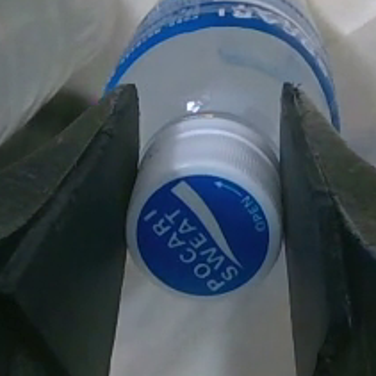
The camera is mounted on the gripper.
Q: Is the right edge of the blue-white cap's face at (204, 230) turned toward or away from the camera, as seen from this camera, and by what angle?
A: toward by 5 degrees
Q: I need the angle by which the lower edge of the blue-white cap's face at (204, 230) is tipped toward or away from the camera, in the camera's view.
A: away by 30 degrees
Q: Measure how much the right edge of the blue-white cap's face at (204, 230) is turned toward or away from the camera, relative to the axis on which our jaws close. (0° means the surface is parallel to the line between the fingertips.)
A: toward by 1 degree
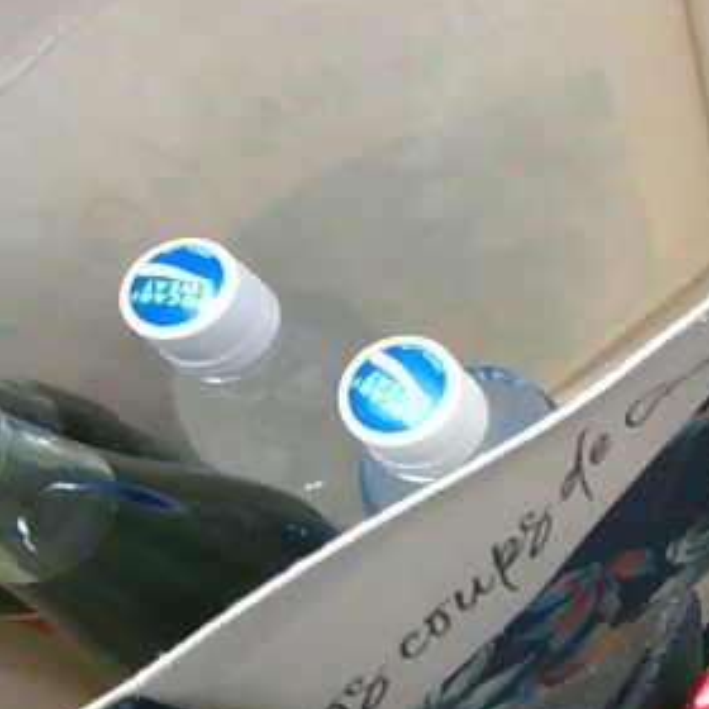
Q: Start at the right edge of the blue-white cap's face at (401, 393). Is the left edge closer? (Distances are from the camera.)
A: no
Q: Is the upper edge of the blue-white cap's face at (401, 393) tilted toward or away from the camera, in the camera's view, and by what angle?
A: away by 26 degrees
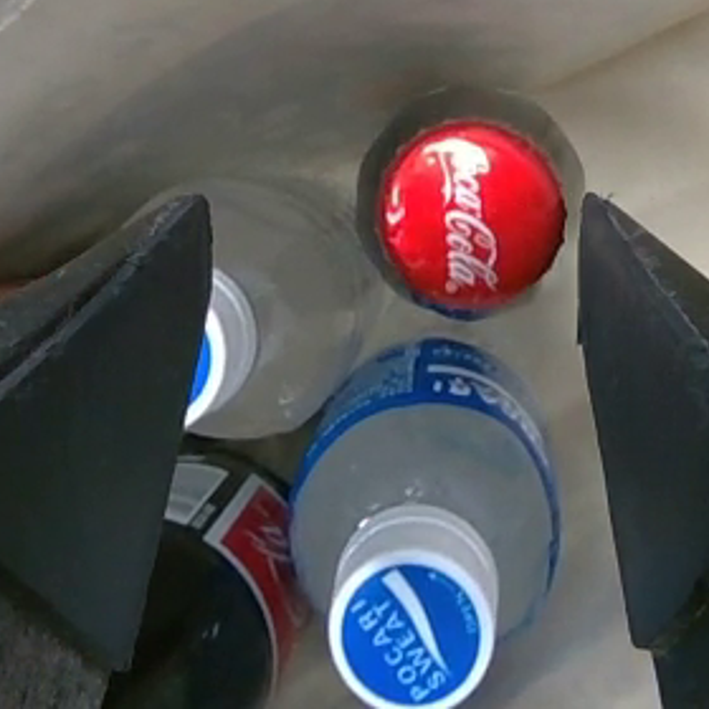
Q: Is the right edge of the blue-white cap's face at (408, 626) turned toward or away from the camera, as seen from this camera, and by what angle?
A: toward by 4 degrees
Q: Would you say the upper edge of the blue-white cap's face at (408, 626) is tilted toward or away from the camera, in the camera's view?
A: toward
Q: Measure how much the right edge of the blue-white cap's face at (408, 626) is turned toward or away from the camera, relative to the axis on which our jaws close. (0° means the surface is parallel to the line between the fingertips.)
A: toward by 2 degrees
